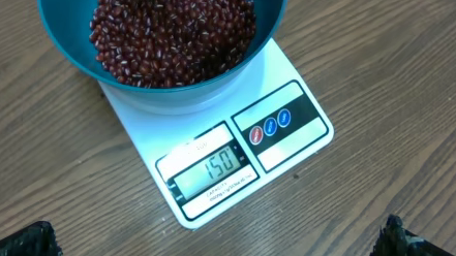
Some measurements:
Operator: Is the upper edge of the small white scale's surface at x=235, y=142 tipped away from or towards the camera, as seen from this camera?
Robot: Away from the camera
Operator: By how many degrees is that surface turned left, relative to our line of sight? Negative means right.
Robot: -6
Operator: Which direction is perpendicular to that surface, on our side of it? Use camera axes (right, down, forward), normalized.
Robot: [0.09, -0.18, -0.98]
